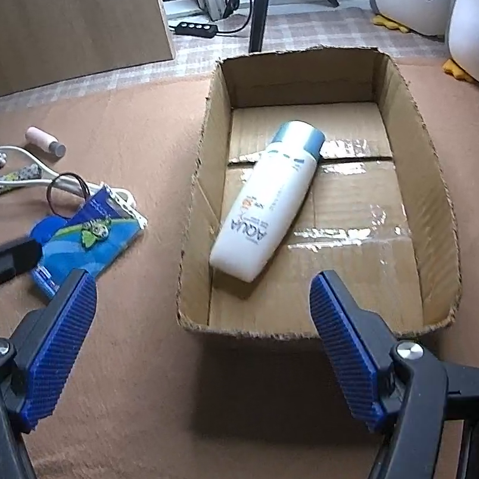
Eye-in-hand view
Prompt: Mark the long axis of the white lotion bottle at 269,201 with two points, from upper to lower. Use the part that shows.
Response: 308,123 and 229,277

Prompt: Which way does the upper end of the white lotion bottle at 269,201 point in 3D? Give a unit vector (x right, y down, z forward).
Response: [0.45, -0.83, 0.32]

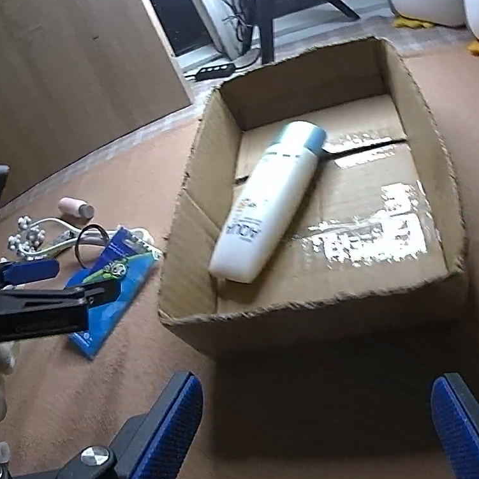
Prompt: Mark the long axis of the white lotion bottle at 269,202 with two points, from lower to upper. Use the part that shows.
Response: 227,283 and 314,123

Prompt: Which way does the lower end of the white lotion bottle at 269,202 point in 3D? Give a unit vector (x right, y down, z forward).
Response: [-0.44, 0.82, -0.37]

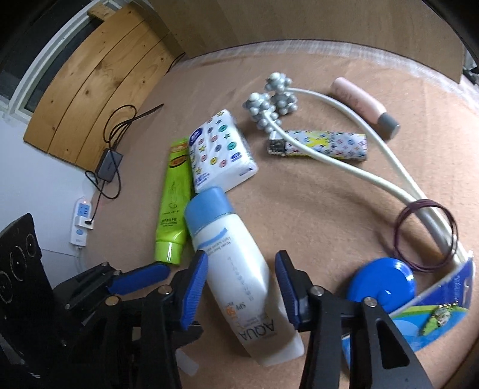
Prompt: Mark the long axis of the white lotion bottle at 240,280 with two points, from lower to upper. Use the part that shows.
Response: 283,364 and 202,191

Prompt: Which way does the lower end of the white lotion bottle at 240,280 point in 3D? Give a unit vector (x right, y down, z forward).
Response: [0.41, 0.78, -0.48]

